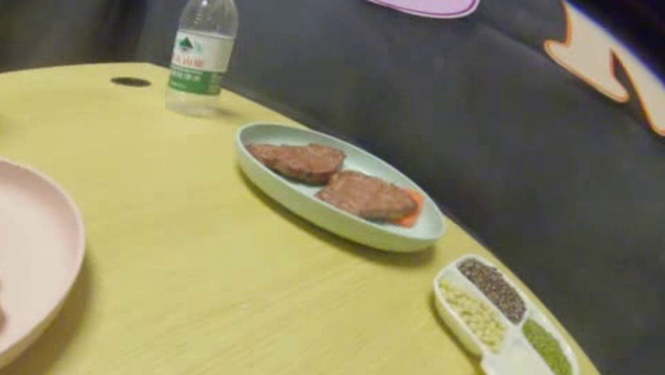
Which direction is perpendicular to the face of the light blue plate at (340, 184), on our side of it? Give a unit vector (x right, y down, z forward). (0.36, -0.84, -0.41)
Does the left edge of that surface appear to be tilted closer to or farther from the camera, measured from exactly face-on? Closer.
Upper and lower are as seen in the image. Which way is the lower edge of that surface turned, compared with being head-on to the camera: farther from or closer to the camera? Closer.
